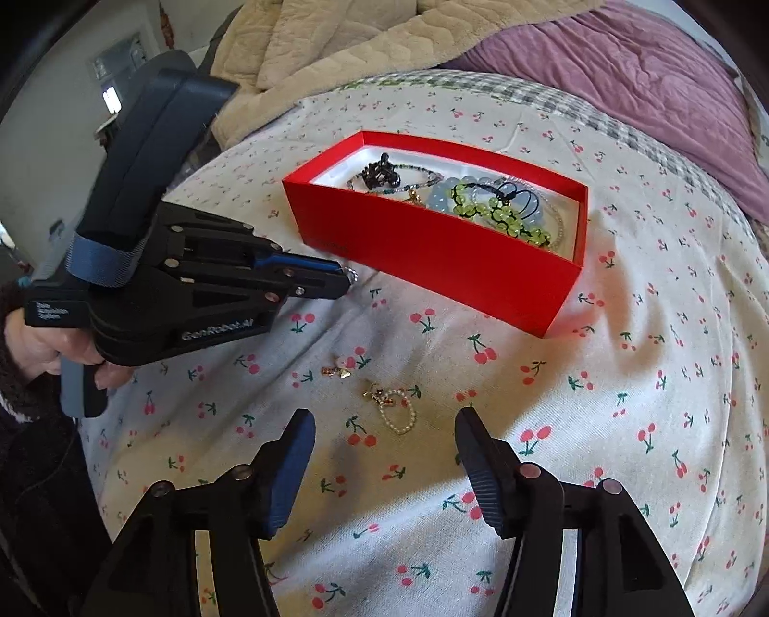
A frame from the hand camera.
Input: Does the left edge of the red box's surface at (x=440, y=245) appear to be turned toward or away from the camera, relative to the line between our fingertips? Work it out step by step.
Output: Normal (right, down, forward): (-0.52, 0.70, -0.49)
Line between the fingertips: (1.00, 0.00, 0.00)
Result: away from the camera
